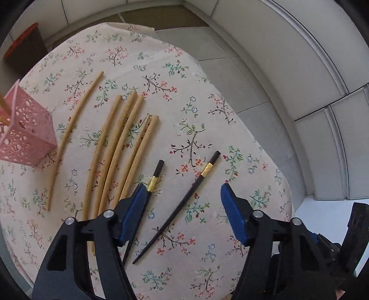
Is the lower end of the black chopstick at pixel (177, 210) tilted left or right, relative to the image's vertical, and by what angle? left by 37 degrees
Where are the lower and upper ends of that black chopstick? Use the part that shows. (133, 263) and (218, 151)
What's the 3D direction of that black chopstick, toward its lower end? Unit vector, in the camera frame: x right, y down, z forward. [-0.59, 0.77, -0.26]
